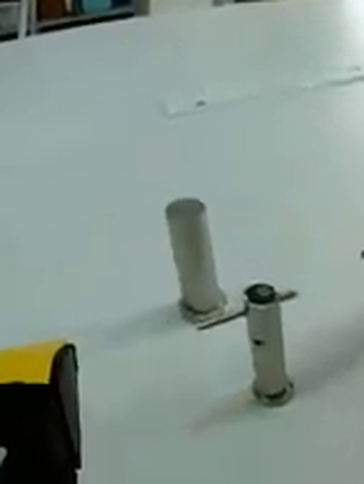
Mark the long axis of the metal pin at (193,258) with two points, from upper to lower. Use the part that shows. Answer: (183,198) and (205,318)
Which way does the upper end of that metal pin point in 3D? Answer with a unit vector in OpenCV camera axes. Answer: x=-0.14, y=-0.81, z=-0.57
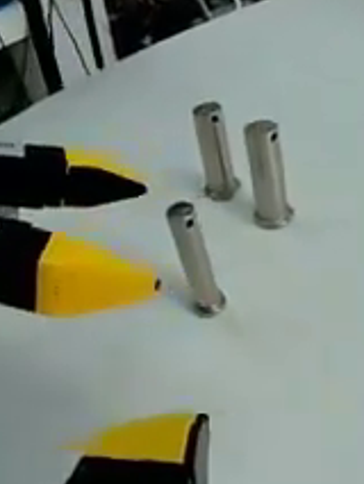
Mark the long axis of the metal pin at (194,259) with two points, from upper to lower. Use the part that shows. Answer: (177,202) and (212,315)
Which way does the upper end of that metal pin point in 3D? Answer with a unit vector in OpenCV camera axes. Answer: x=-0.25, y=-0.79, z=-0.55
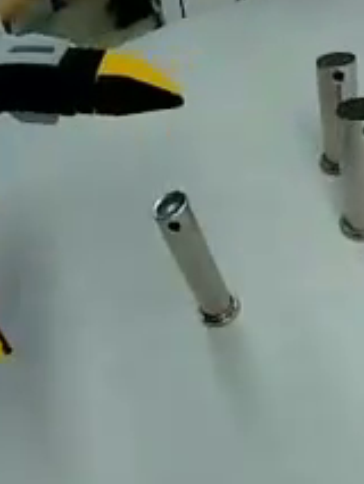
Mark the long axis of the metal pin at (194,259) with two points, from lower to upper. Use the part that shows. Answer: (227,322) and (164,194)
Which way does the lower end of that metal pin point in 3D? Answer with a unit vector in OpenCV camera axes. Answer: x=0.36, y=0.67, z=0.65
